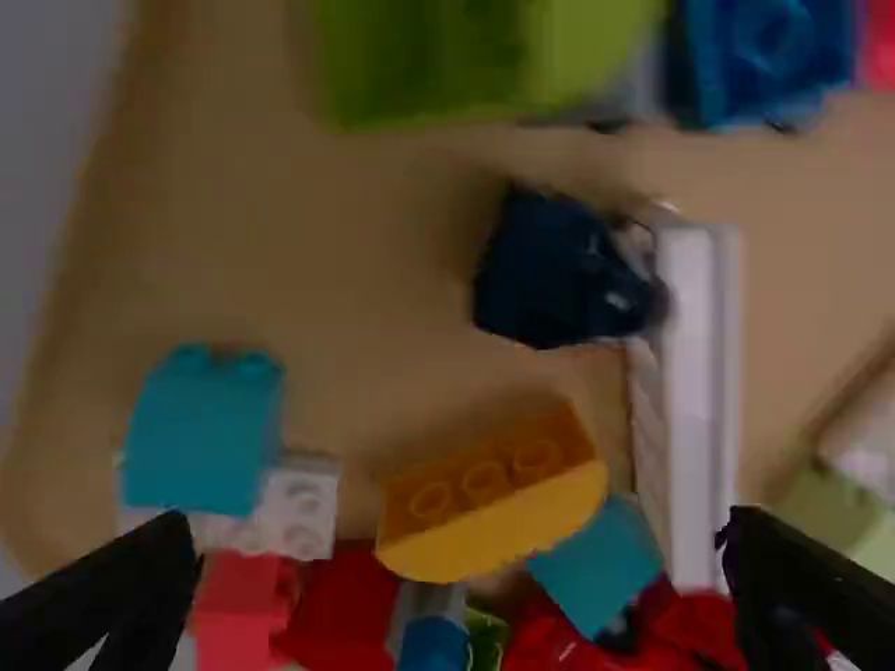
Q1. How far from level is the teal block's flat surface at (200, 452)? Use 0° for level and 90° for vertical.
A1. 26°

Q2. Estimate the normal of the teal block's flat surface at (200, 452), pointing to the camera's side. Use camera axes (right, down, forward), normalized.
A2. [0.14, -0.10, -0.99]

